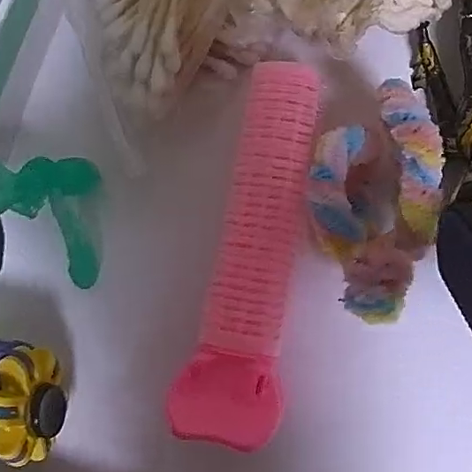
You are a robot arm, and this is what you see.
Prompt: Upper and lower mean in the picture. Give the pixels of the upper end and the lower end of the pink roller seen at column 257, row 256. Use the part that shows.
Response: column 291, row 62 and column 218, row 446

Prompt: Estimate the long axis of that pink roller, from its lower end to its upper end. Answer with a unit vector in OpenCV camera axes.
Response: (0.19, -0.96, 0.19)

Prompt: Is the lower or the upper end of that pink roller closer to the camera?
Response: the lower end

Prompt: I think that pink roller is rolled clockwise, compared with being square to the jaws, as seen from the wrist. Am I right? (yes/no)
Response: yes

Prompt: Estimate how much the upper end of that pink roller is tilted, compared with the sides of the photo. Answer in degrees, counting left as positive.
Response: -11

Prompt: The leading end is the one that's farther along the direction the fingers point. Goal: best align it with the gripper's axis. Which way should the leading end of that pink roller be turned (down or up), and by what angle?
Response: turn it down by 45°

